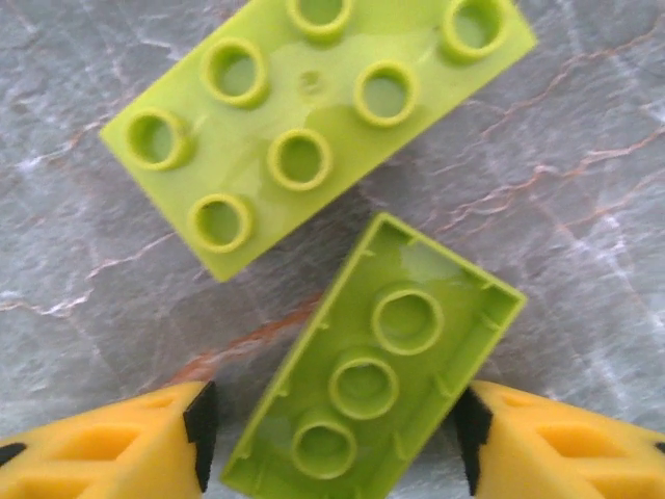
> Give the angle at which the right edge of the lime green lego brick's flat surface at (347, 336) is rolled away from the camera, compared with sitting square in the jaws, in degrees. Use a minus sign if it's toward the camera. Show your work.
Normal (right, down, forward): (-0.01, 0.16, -0.99)
Line between the fingertips: (1.00, 0.00, -0.01)
Result: 0
